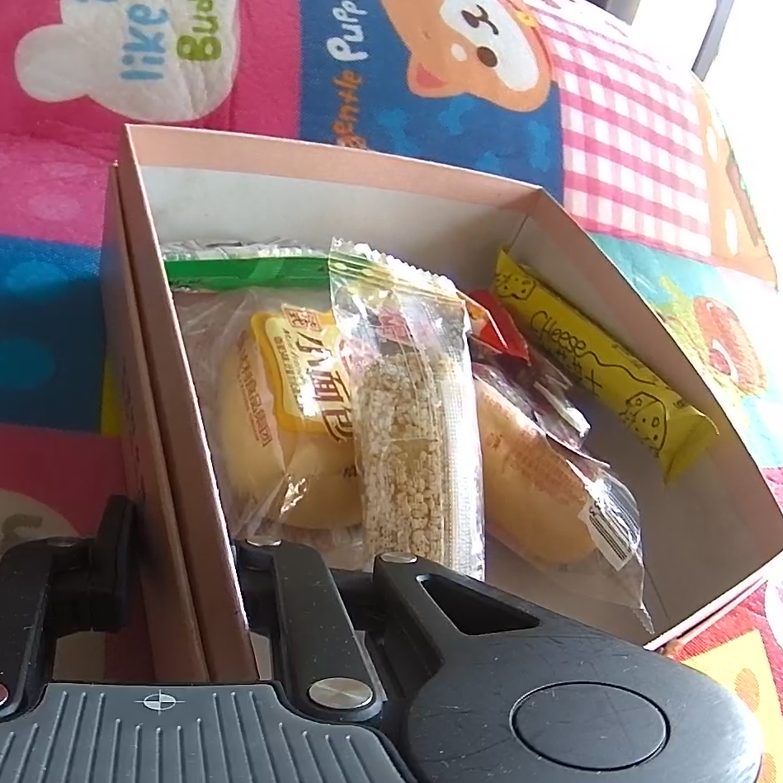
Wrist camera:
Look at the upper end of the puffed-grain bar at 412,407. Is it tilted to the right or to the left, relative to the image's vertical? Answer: Left.
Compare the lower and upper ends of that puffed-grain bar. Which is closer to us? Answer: Lower.
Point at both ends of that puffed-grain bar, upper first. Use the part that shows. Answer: 376,230 and 433,585
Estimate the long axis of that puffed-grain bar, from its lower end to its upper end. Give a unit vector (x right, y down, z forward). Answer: [-0.15, -0.92, 0.36]
